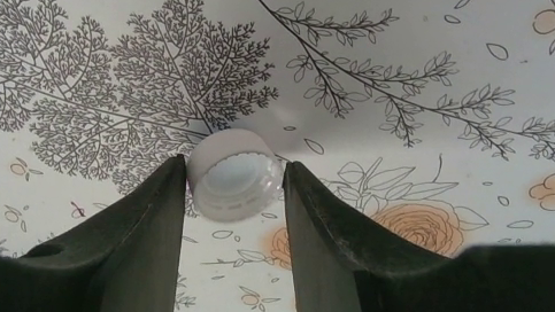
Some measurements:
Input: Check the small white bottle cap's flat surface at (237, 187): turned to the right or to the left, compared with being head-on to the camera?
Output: right
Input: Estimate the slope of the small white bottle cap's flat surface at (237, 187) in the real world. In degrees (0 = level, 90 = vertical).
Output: 20 deg
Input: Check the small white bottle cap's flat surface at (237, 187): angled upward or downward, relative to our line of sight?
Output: down
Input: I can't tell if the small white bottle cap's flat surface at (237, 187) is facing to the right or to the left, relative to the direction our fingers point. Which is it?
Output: right
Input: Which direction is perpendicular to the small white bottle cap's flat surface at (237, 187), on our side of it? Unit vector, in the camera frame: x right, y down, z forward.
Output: (0.29, 0.49, -0.82)
